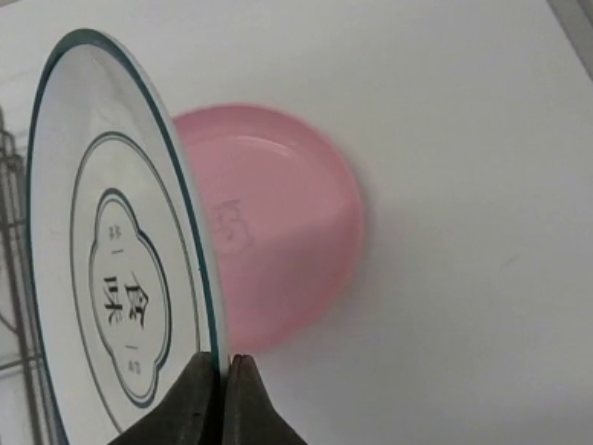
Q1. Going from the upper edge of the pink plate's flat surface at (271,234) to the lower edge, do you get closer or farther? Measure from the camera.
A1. closer

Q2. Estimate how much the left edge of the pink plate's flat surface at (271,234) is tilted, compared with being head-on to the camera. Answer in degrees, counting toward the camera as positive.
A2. -8

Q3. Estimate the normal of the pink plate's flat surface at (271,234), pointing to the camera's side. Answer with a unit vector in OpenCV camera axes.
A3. [-0.09, -0.37, -0.92]

